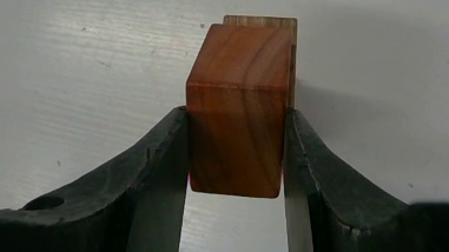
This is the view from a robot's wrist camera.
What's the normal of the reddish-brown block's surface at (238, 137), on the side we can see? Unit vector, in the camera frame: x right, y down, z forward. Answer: x=-0.12, y=0.53, z=-0.84
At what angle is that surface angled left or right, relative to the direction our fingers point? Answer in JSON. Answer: {"direction": "left", "degrees": 4}
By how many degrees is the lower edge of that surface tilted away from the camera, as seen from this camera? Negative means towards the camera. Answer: 33
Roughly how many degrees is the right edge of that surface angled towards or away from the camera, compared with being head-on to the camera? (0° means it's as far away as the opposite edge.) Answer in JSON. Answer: {"direction": "towards", "degrees": 7}
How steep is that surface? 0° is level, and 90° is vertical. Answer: 31 degrees
